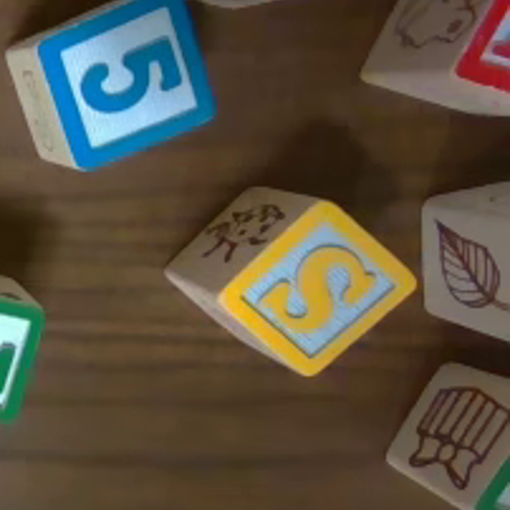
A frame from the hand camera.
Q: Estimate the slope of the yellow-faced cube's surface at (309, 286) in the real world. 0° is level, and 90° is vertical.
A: 1 deg
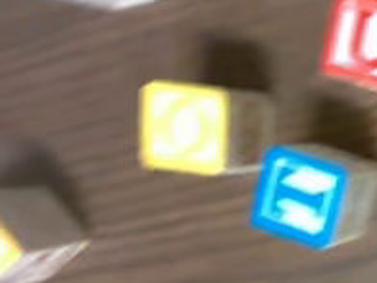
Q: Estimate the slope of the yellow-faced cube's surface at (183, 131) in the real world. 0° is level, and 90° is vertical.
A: 2 deg
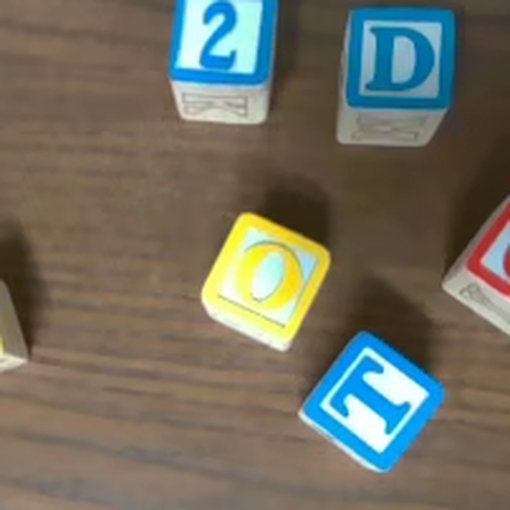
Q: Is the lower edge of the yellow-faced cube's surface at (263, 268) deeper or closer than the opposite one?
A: Closer
